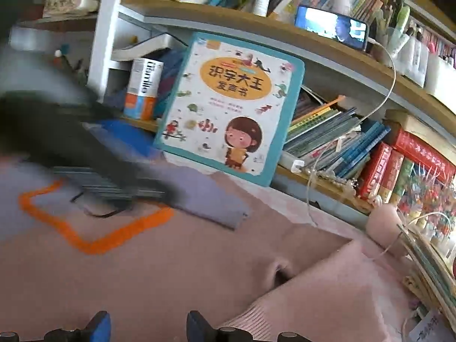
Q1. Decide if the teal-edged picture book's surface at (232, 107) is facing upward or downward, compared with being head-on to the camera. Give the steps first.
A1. Normal (right, down, forward): [-0.09, -0.08, -0.99]
Result: Up.

